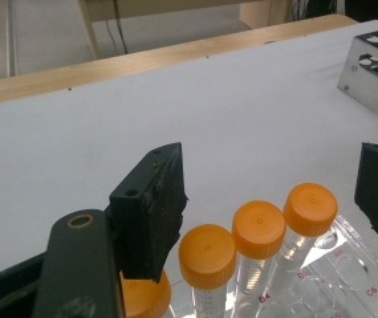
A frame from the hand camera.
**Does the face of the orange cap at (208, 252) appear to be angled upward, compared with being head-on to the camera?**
Yes.

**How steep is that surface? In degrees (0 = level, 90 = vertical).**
1°.

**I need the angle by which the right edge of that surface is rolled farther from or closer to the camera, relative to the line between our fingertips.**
Farther from the camera by 4°.

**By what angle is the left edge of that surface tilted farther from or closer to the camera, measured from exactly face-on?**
Farther from the camera by 1°.

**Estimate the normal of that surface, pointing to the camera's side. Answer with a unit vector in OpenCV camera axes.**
(-0.06, -0.67, -0.74)

